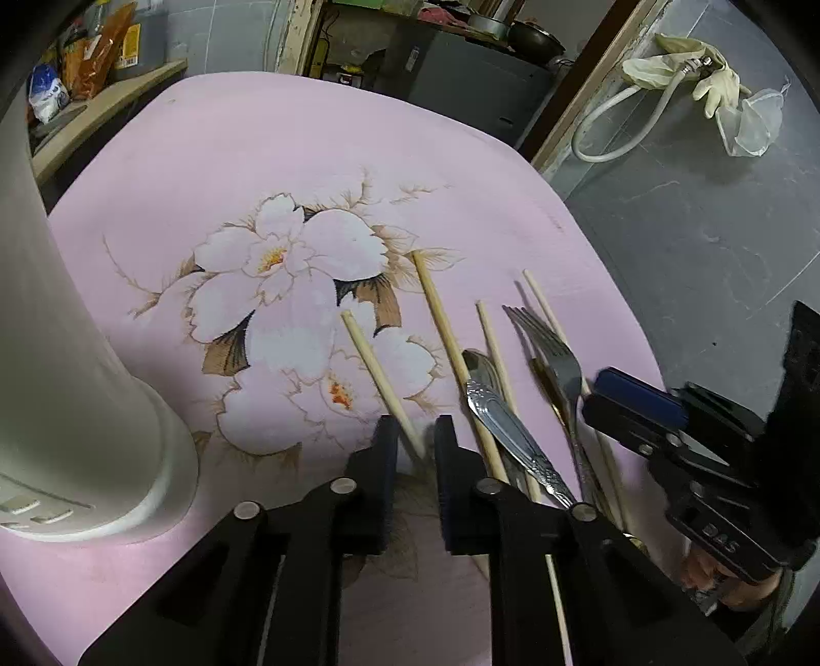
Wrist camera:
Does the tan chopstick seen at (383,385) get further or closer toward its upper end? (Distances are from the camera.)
further

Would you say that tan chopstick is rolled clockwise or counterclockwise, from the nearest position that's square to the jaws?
counterclockwise

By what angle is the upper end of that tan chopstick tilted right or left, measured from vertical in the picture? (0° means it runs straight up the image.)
left by 29°

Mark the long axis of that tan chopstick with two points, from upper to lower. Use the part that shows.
(344,311) and (425,458)

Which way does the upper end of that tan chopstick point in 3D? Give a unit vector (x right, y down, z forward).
(-0.49, -0.82, 0.29)

